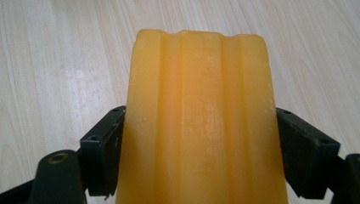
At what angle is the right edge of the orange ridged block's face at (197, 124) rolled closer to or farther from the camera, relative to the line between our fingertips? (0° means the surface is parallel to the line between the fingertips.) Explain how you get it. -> Normal (right, down, forward): (0.02, -0.25, -0.97)
Line between the fingertips: (1.00, 0.01, 0.01)
Result: 0°
